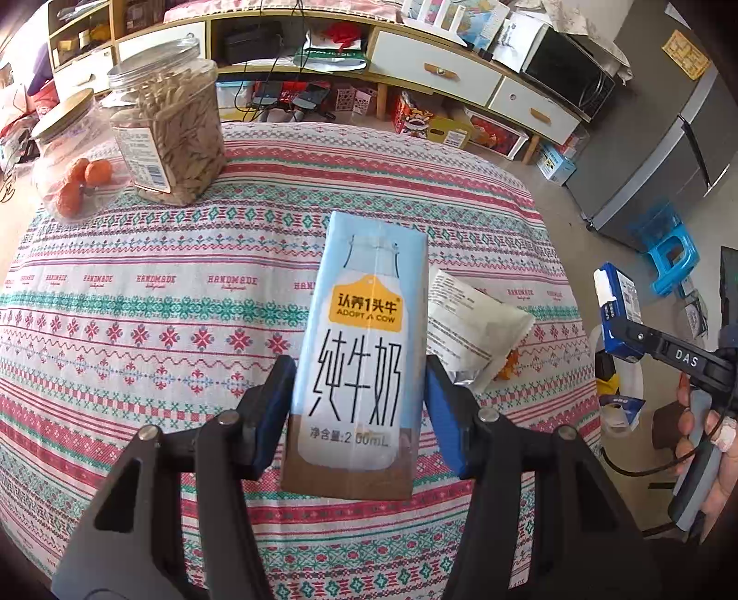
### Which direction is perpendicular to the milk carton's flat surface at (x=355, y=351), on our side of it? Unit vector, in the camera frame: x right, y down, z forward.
[0.22, -0.41, -0.88]

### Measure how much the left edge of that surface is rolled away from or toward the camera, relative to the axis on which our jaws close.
toward by 9°

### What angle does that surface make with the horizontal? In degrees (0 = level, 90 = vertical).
2°

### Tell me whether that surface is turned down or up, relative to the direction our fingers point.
up

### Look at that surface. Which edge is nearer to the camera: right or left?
left

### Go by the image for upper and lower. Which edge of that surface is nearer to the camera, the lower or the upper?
lower

